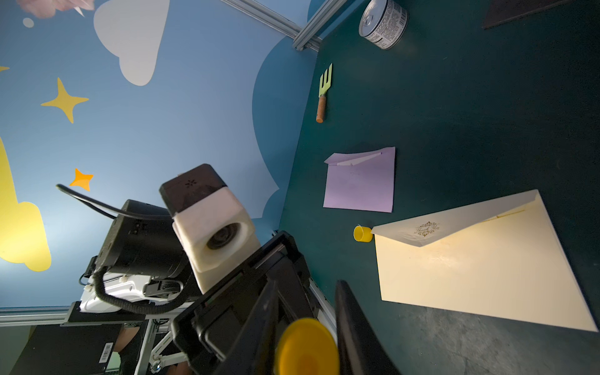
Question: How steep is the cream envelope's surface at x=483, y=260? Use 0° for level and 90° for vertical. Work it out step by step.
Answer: Normal (right, down, forward): [-0.88, -0.19, -0.43]
Up: [-0.88, -0.19, -0.43]
Result: 0 degrees.

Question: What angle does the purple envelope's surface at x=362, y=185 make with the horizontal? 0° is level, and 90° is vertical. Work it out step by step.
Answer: Normal (right, down, forward): [-0.88, -0.18, -0.43]
Up: [-0.88, -0.19, -0.43]
Result: 0 degrees.

